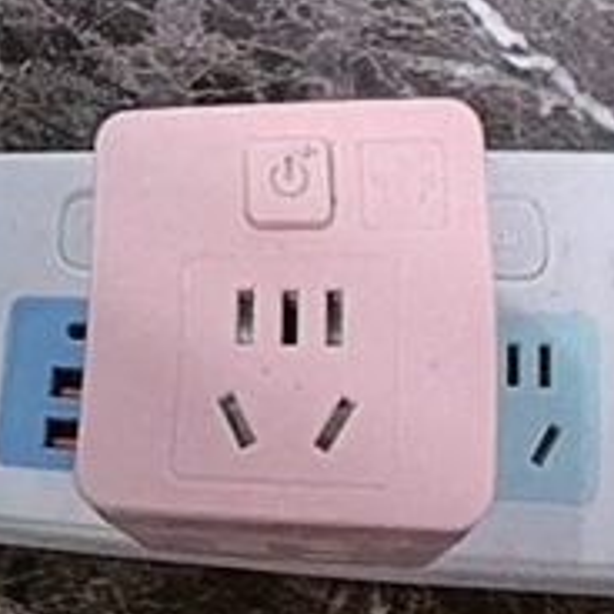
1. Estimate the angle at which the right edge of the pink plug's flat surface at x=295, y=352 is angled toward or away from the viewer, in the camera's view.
toward the viewer by 1°
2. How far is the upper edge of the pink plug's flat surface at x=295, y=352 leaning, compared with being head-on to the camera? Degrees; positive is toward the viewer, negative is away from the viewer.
-14
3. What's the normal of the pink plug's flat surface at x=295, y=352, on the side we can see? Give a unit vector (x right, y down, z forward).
[-0.02, -0.27, -0.96]
